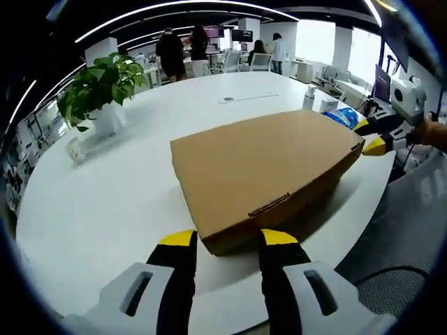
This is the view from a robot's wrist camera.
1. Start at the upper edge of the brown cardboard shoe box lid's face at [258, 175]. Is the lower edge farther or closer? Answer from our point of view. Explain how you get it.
Normal (right, down, forward): (-0.09, -0.73, -0.67)
Result: closer
